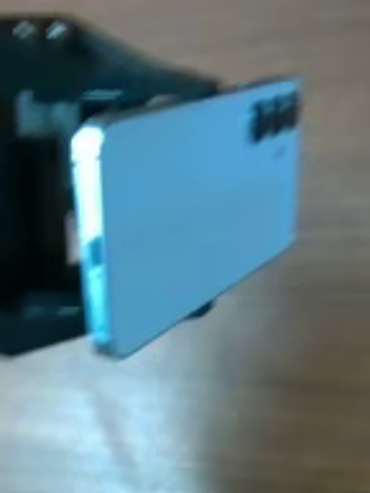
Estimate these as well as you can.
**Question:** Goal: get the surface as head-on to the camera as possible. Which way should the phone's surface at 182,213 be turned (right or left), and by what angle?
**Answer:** Turn it 59 degrees left.

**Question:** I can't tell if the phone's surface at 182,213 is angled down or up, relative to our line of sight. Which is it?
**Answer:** Down.

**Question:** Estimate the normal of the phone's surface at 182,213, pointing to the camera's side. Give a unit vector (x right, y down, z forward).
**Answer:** (0.86, 0.10, -0.50)

